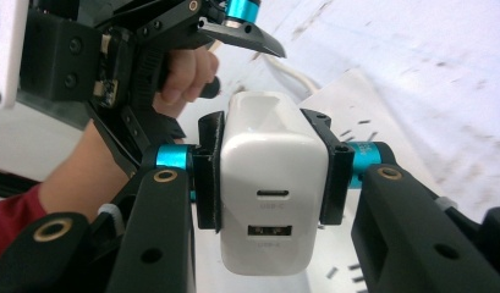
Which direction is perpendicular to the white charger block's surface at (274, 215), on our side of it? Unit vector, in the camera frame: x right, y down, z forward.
x=0.01, y=0.37, z=-0.93
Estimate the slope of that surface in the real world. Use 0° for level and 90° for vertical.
67 degrees.
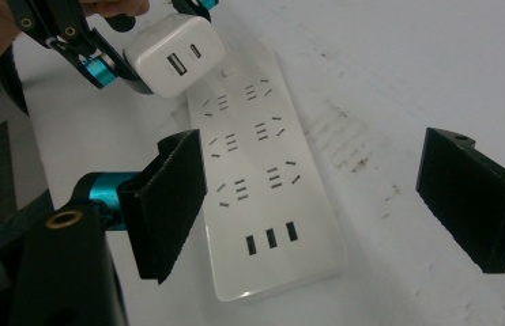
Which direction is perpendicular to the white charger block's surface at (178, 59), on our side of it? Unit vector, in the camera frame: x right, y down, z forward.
x=0.44, y=0.36, z=-0.82
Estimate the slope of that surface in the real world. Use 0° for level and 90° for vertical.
67 degrees.
